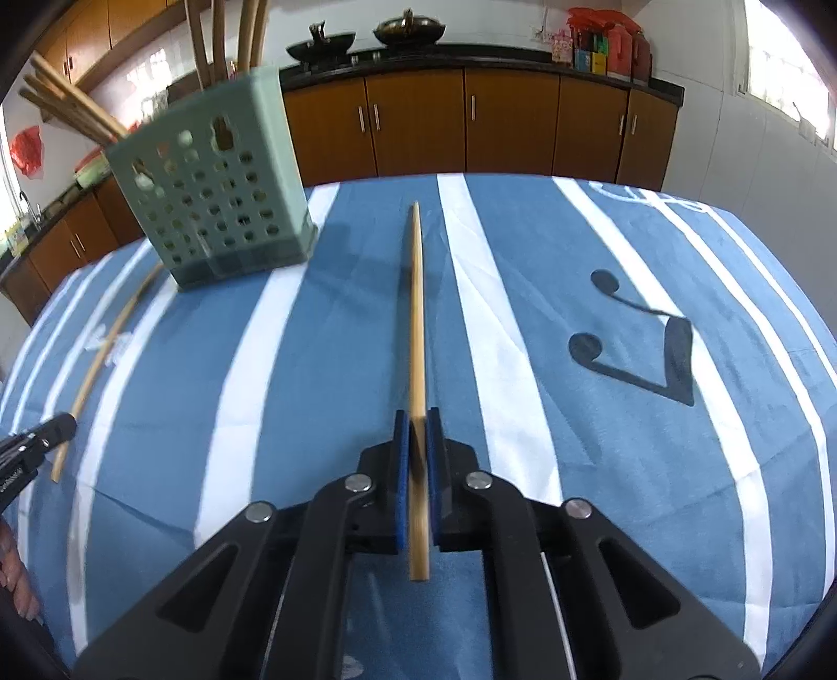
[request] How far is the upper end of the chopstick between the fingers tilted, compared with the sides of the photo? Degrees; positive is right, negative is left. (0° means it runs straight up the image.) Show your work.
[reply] Ends: upper (x=416, y=202); lower (x=419, y=580)
Result: -1
